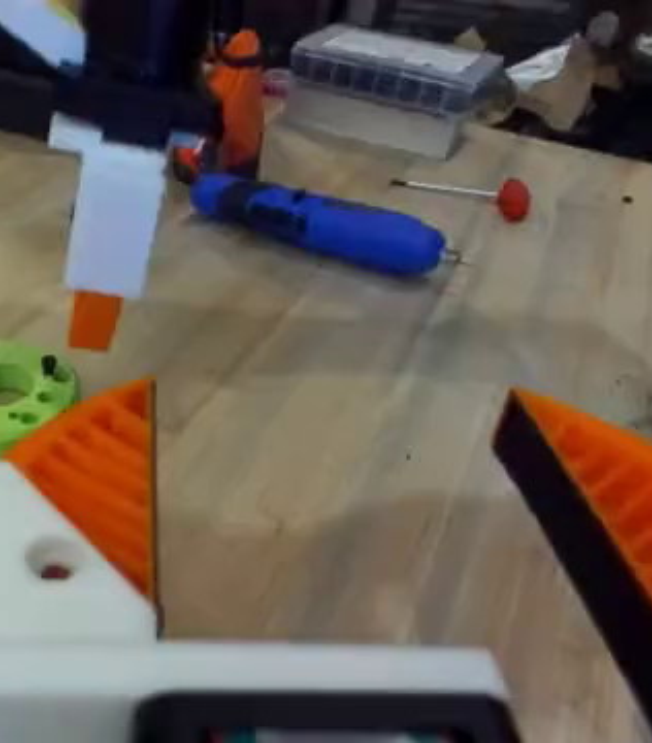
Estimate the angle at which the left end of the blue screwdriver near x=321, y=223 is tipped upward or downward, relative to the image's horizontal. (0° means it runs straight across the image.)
15 degrees up
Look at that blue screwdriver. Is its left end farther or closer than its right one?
Farther
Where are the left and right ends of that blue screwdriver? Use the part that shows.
x=192, y=188 and x=457, y=260
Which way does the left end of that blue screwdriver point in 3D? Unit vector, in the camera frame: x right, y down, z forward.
[-0.92, -0.34, 0.20]
